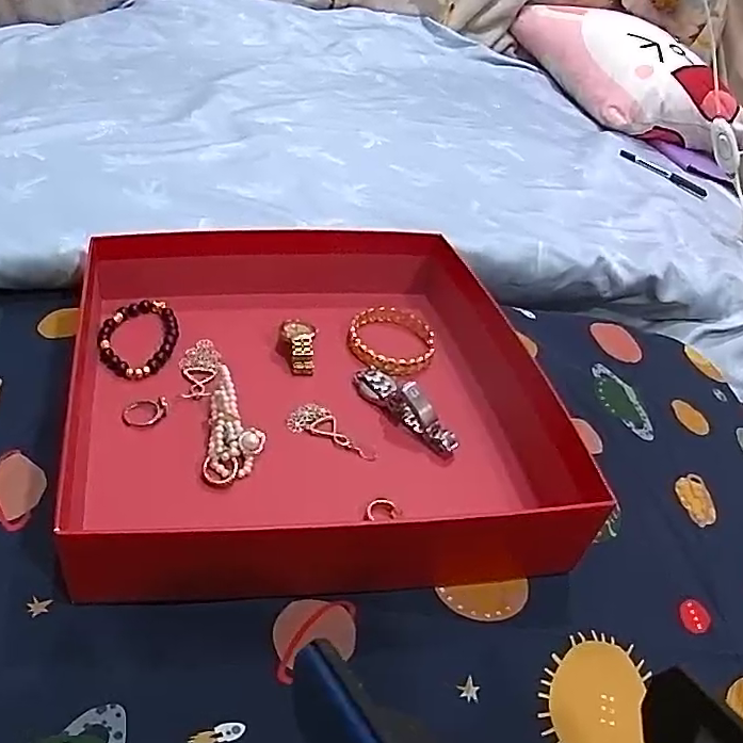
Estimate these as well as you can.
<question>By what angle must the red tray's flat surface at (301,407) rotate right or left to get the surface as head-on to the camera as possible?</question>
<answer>Turn it left by 10°.</answer>
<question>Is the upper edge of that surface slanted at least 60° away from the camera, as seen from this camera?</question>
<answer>No.</answer>
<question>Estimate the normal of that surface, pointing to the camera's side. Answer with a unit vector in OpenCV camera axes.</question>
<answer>(0.19, -0.77, -0.60)</answer>
